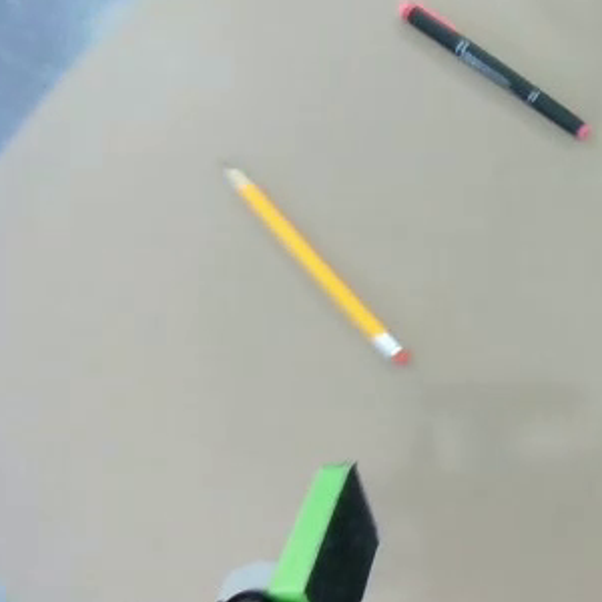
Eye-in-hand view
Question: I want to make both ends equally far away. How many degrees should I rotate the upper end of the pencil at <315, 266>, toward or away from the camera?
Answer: turn it 21° toward the camera

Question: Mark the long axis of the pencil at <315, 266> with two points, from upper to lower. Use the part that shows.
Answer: <228, 167> and <405, 362>

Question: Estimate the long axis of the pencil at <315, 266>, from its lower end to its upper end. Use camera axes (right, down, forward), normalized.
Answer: [-0.63, -0.70, 0.33]

